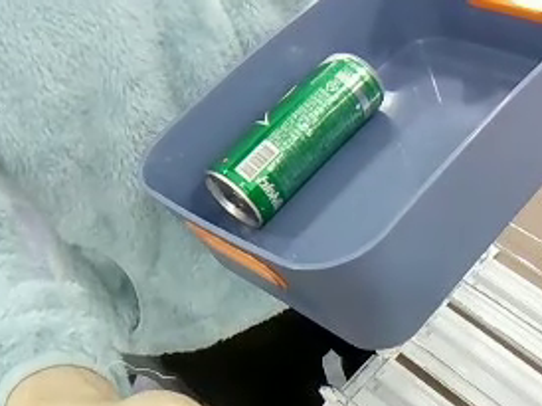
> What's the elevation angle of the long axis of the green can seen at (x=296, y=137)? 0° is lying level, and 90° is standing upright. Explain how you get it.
Ends: right (x=371, y=68); left (x=225, y=208)
Axis, left to right (right, down, forward): x=0.66, y=-0.69, z=0.29
Up: x=-0.31, y=-0.62, z=-0.72
Result: 1 degree
